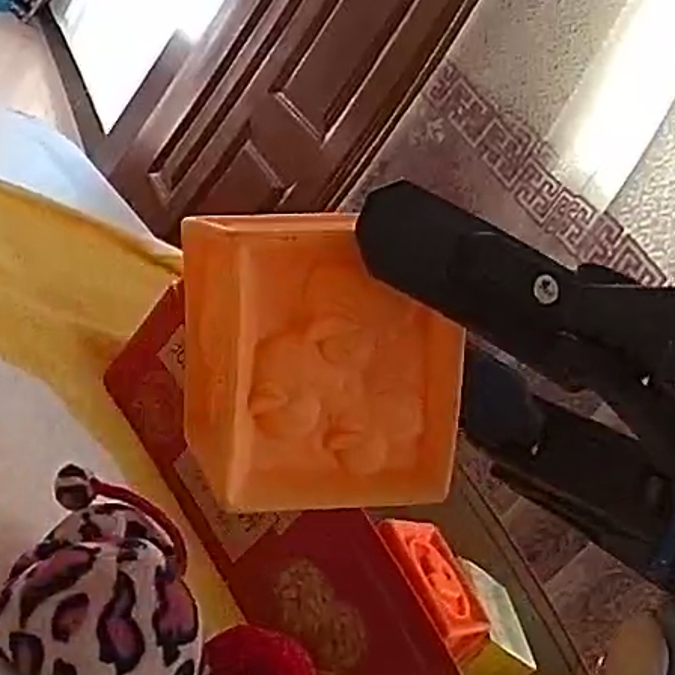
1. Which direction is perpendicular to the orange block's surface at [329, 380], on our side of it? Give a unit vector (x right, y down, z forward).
x=0.34, y=0.17, z=-0.93
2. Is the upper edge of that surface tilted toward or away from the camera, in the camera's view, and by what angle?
13 degrees toward
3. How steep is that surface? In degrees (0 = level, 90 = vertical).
74 degrees
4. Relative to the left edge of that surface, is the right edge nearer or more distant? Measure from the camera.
more distant
